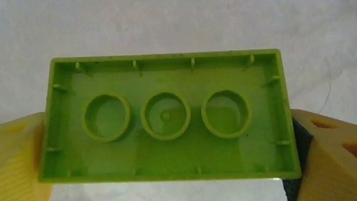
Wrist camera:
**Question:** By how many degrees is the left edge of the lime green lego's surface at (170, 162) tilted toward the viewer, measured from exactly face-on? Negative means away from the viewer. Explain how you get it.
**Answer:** Normal (right, down, forward): (0.00, -0.01, -1.00)
Result: -2

